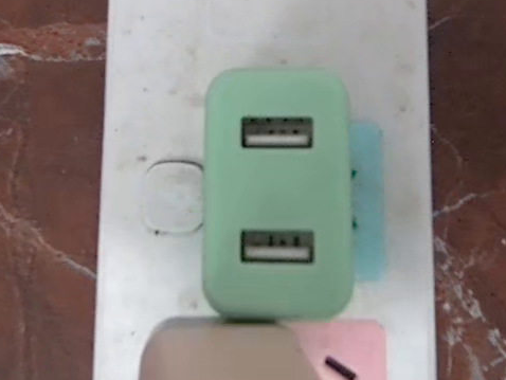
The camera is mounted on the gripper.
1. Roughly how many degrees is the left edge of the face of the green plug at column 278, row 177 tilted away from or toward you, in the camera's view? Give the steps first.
Normal (right, down, forward): [-0.01, 0.01, -1.00]
Result: 2 degrees toward.
